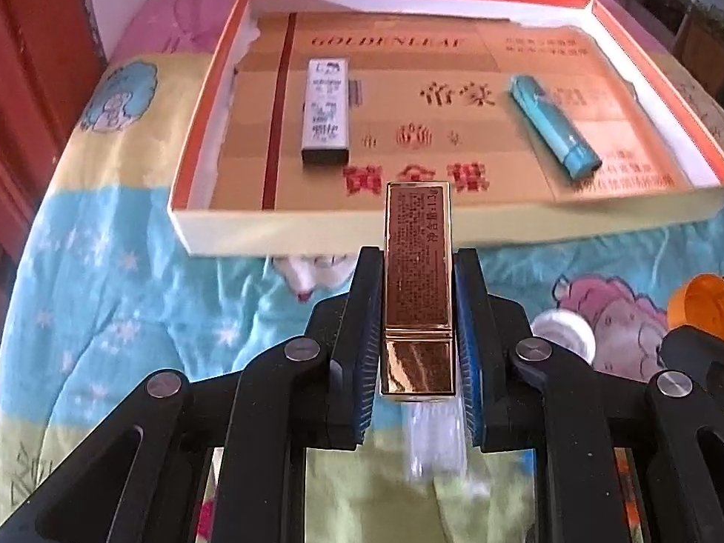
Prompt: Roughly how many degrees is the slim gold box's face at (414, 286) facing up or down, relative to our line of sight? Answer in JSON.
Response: {"direction": "up", "degrees": 13}

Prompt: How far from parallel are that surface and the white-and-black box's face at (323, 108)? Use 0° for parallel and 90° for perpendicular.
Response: 13°.

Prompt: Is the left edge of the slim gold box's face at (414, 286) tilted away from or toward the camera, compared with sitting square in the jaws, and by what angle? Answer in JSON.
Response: {"direction": "toward", "degrees": 3}

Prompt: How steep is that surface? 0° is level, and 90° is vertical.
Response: 16°.

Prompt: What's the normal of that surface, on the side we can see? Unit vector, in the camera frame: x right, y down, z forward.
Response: (-0.06, -0.25, -0.97)

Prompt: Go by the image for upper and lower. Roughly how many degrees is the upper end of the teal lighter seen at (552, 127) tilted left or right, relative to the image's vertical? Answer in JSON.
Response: {"direction": "left", "degrees": 37}

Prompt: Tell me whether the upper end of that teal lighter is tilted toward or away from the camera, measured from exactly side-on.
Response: Away.

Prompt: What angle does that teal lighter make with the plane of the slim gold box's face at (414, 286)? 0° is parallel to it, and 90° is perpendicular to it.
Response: 11°.

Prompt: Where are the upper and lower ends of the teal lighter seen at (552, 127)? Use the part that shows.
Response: (513, 77) and (589, 177)

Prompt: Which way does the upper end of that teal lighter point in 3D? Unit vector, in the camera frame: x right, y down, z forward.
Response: (-0.30, -0.85, 0.43)

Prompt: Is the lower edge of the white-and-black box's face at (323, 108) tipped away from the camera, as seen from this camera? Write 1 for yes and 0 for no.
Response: 0

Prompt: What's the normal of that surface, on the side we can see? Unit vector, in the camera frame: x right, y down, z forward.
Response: (0.01, -0.46, -0.89)

